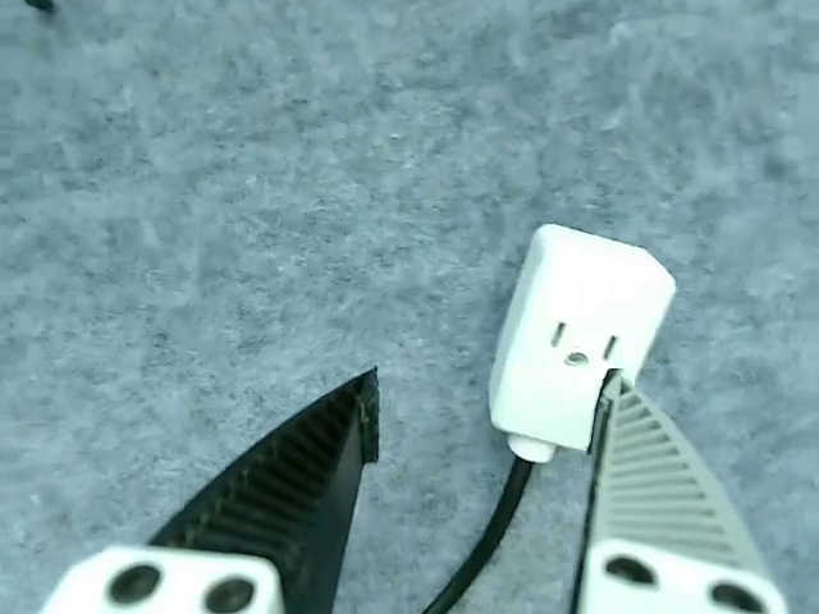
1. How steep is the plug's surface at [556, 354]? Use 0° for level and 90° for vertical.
18 deg
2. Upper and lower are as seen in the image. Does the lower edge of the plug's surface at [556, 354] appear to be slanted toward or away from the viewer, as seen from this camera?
away from the viewer
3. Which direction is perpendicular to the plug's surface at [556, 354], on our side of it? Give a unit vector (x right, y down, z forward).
[-0.30, 0.34, -0.89]
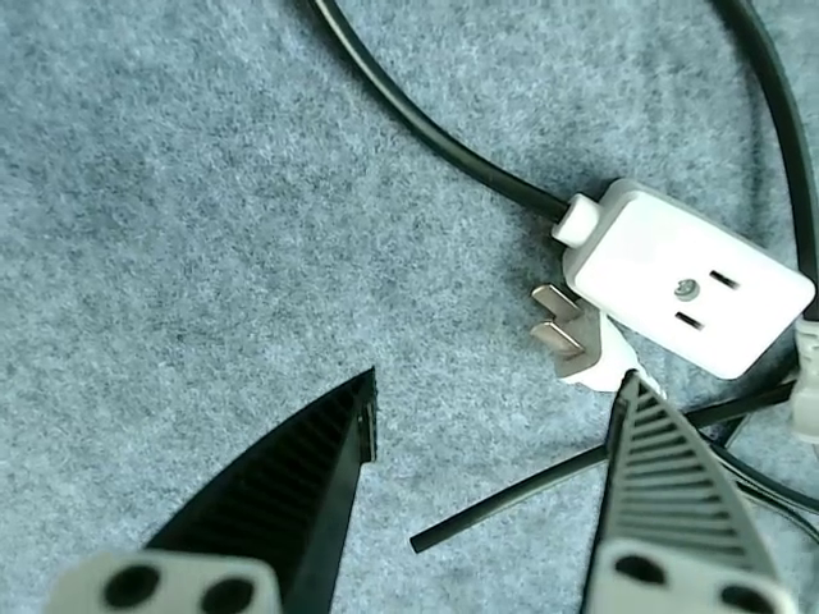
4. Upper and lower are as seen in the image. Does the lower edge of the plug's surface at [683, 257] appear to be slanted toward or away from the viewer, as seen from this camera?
away from the viewer
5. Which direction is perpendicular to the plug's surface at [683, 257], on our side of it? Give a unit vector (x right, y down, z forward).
[-0.14, 0.40, -0.91]
